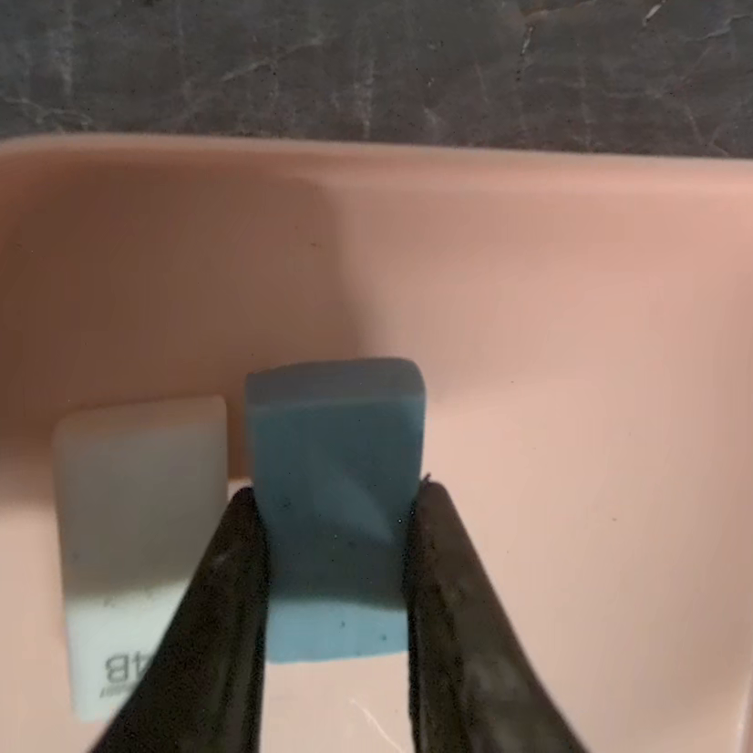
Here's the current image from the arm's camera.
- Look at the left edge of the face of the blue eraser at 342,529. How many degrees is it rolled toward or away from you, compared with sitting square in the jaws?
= 1° toward me
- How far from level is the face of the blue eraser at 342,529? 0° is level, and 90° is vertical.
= 16°
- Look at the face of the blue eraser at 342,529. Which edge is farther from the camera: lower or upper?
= The lower edge
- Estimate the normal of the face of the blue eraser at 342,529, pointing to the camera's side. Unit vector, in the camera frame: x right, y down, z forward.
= (0.07, 0.44, -0.89)
